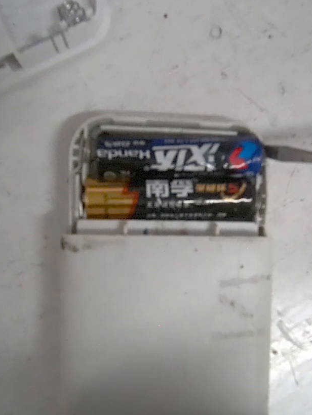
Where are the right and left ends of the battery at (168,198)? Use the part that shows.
(256,193) and (82,203)
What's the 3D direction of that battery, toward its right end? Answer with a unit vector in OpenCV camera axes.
[1.00, -0.06, 0.06]
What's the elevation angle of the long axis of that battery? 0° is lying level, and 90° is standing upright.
0 deg
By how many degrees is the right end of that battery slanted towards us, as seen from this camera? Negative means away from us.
-6
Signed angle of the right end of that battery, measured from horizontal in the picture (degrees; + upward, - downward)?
3
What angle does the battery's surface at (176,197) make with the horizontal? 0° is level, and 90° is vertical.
1 deg
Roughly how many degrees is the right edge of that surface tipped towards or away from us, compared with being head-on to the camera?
7 deg away from us
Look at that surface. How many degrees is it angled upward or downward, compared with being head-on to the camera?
4 deg upward
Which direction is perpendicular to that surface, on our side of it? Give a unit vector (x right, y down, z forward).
[0.06, -0.04, -1.00]
